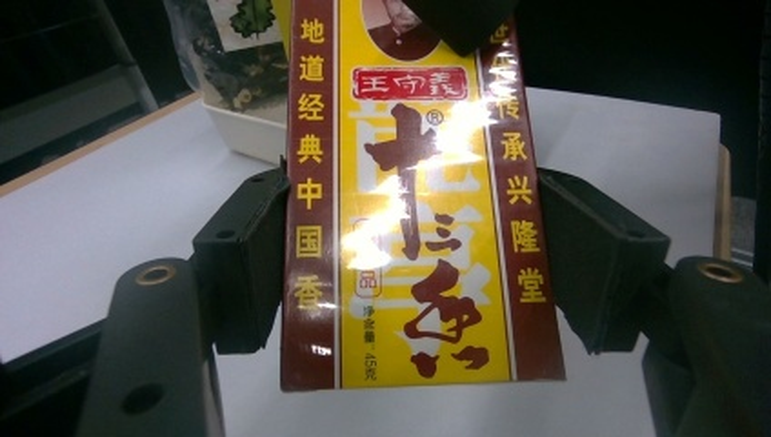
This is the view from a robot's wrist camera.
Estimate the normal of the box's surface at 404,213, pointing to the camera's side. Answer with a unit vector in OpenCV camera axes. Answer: x=0.06, y=-0.29, z=-0.96
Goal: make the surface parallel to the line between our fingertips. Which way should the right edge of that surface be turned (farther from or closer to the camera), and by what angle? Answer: turn it closer to the camera by 3°
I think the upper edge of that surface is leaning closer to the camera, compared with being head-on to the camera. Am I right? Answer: nope
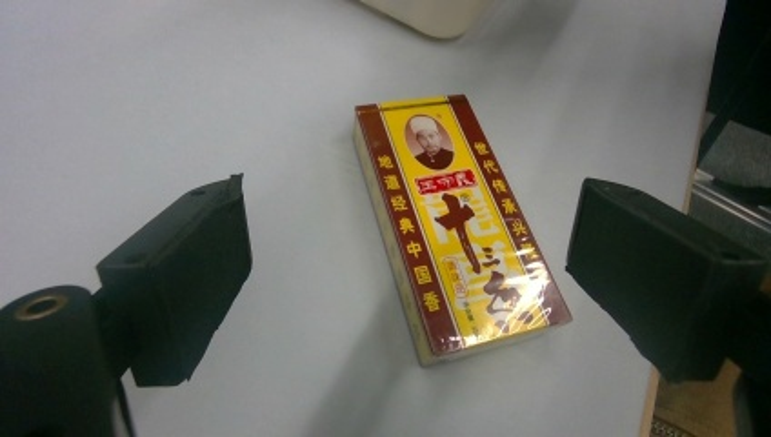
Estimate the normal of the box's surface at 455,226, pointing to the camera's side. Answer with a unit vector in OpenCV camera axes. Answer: x=0.13, y=-0.49, z=-0.86
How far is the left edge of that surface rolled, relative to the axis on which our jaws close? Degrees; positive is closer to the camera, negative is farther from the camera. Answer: 7
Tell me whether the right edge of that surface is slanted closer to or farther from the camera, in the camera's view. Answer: farther from the camera
